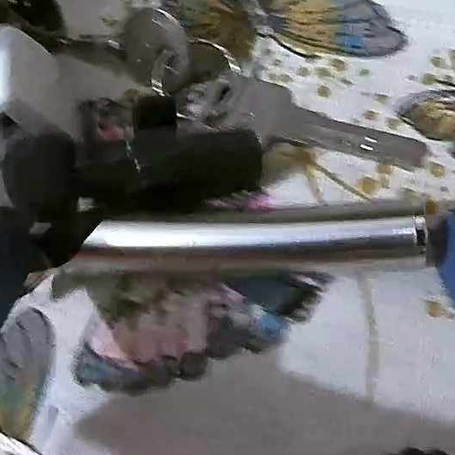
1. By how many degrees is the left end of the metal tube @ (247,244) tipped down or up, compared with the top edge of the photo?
3° down
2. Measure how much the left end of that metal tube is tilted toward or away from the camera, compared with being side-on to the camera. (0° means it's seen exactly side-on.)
7° away
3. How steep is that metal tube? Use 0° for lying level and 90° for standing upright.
0°
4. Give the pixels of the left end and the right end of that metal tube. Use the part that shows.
(65,246) and (428,227)
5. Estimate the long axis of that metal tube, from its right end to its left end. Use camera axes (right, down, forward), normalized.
[-0.99, 0.05, 0.15]
